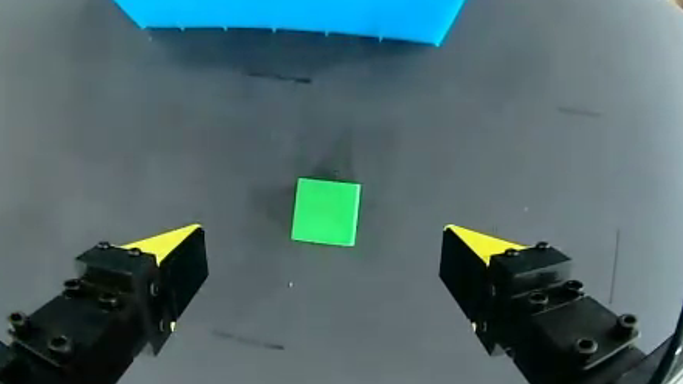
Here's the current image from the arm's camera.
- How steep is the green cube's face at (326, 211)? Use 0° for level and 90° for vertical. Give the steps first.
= Normal (right, down, forward): [0.02, -0.06, -1.00]
Up: [0.01, -0.06, -1.00]
Result: 1°
